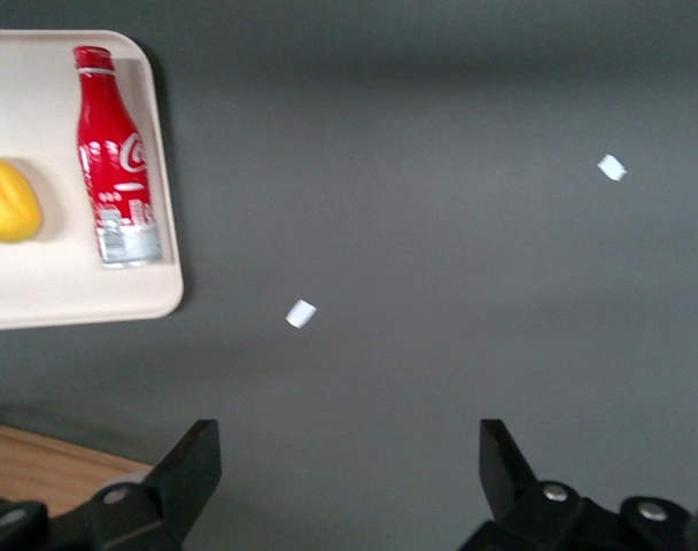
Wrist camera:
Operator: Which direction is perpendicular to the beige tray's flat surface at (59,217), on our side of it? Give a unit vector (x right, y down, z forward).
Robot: [0.05, 0.23, -0.97]
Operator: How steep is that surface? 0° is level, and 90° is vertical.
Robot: 1°
